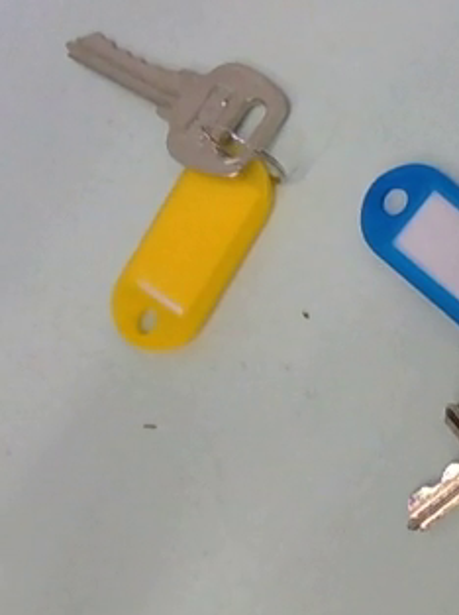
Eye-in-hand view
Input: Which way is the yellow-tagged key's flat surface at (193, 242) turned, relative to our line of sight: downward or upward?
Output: upward
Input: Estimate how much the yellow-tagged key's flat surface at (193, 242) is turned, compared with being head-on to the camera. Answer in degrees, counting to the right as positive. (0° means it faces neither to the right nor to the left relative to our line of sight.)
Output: -34
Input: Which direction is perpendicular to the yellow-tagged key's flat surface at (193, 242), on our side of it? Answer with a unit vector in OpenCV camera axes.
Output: (-0.52, -0.21, -0.83)
